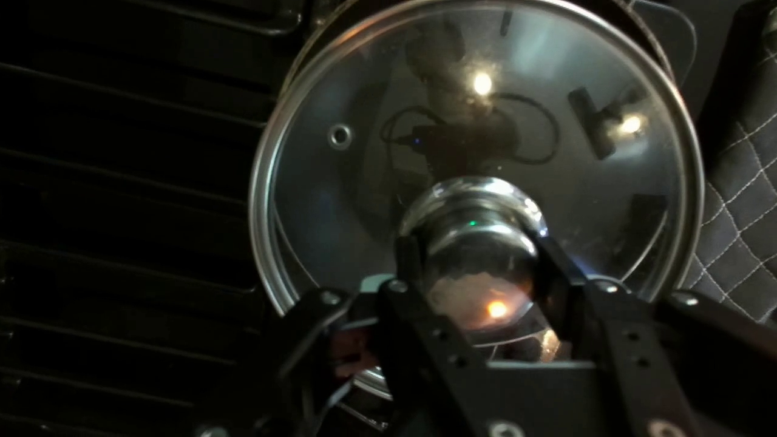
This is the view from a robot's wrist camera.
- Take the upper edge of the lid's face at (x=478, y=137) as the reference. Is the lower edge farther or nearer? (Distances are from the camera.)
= Farther.
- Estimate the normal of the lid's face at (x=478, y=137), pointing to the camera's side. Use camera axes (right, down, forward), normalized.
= (-0.04, 0.42, -0.91)
